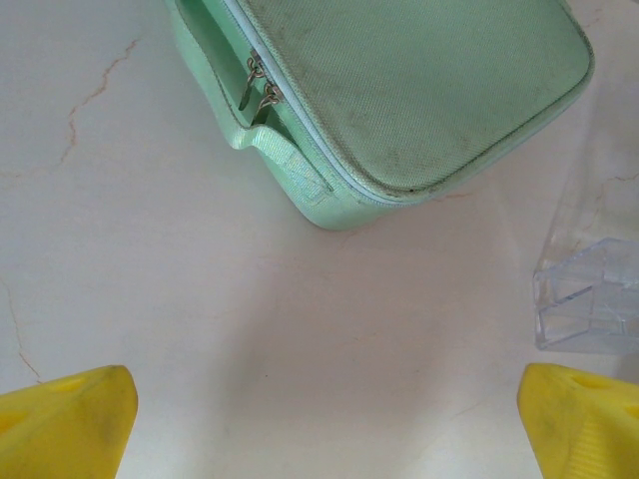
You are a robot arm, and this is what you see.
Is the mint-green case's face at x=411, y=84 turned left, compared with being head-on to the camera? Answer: no
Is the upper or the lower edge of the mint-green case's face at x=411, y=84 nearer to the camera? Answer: the lower edge
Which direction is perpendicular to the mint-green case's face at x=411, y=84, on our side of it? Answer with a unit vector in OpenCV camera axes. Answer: x=0.32, y=-0.18, z=-0.93
